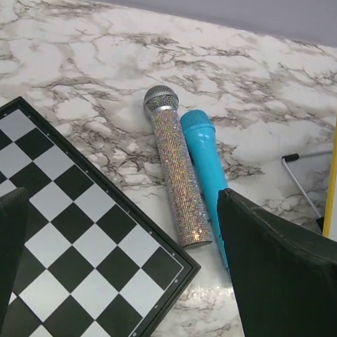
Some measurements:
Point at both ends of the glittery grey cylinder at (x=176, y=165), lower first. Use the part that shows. (x=197, y=246) and (x=155, y=86)
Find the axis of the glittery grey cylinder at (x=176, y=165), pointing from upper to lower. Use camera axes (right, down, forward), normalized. [0.23, 0.90, -0.37]
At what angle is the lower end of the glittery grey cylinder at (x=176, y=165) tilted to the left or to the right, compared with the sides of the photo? 15° to the right
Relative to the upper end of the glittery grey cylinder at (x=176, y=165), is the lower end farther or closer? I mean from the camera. closer
